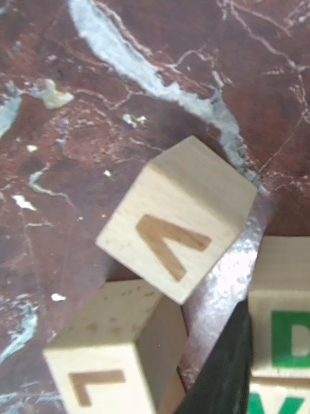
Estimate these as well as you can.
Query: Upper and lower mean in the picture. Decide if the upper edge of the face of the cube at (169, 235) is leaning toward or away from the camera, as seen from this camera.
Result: Toward
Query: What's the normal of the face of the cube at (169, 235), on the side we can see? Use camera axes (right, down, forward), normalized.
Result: (-0.43, 0.40, -0.81)
